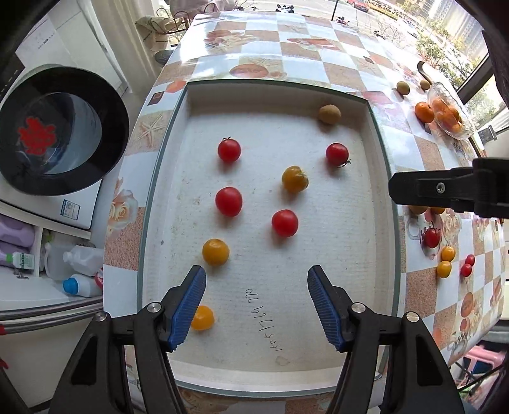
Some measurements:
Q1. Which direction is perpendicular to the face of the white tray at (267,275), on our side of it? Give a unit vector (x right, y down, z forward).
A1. (0.01, -0.29, -0.96)

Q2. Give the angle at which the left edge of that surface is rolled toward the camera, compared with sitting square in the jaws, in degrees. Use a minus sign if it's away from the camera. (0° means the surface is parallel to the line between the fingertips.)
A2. 0

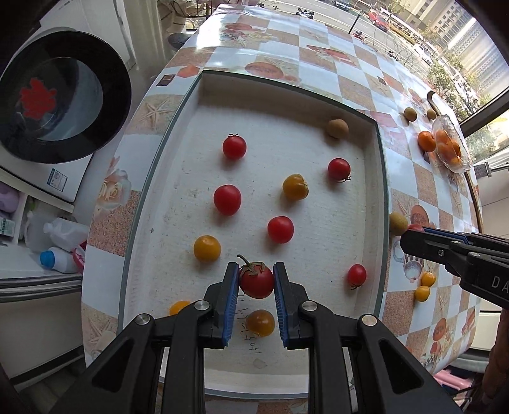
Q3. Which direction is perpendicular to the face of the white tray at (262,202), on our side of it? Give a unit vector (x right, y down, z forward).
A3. (0.13, -0.26, -0.96)

